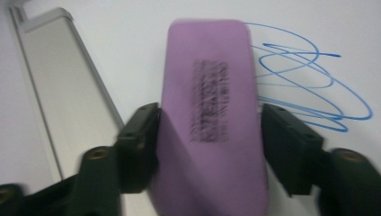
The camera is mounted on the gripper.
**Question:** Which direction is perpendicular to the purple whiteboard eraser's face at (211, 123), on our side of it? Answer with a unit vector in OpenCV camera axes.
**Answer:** x=-0.04, y=-0.34, z=-0.94

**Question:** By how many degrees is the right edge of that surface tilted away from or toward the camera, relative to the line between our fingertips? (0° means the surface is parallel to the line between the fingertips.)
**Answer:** 3 deg toward the camera

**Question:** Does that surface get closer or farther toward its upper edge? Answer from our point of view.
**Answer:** farther

